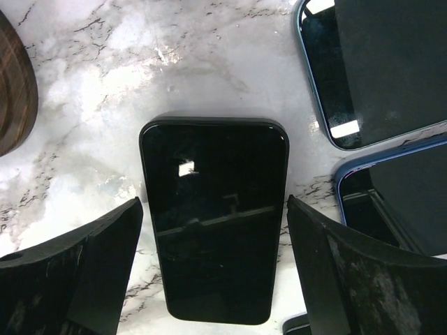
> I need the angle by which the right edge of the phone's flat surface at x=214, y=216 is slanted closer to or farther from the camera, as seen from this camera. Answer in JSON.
{"direction": "closer", "degrees": 7}
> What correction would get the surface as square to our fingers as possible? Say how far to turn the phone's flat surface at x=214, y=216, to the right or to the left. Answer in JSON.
{"turn": "right", "degrees": 4}
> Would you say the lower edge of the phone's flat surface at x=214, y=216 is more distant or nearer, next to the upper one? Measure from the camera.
more distant
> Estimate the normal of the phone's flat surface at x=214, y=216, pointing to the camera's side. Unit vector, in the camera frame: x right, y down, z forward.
(-0.07, 0.45, -0.89)
